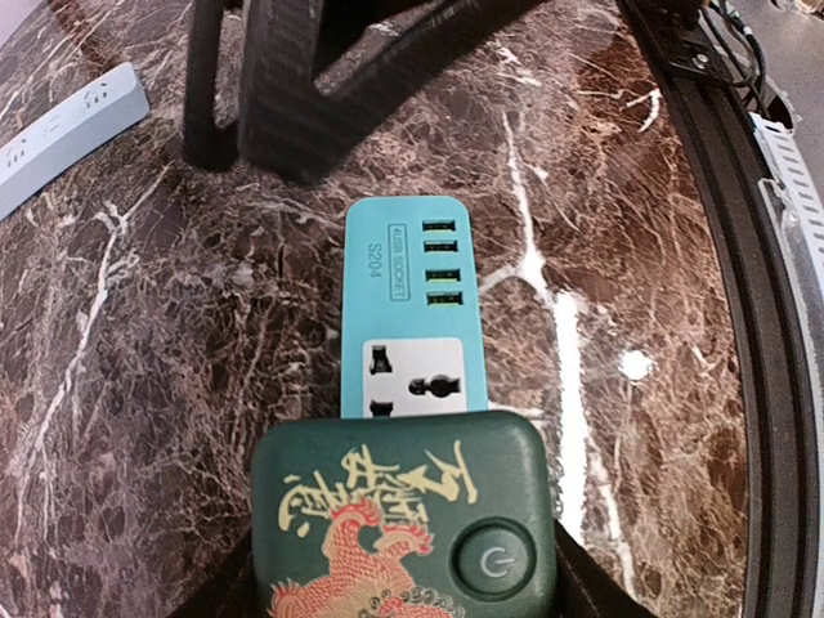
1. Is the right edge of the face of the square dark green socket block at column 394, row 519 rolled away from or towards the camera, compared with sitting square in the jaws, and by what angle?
1 degree away from the camera.
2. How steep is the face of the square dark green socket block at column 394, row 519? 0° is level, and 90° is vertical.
4 degrees.
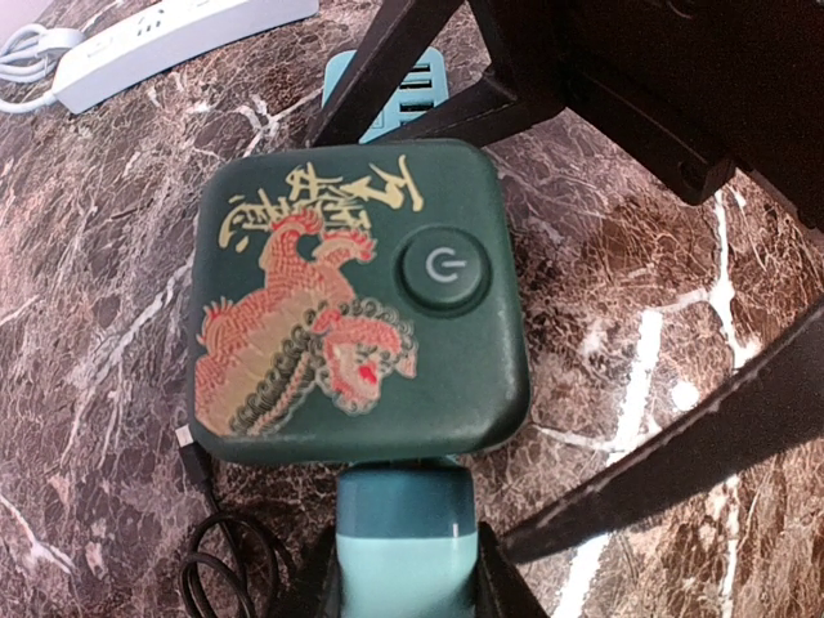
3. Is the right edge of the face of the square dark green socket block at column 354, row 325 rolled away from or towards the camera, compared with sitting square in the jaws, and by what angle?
1 degree away from the camera.
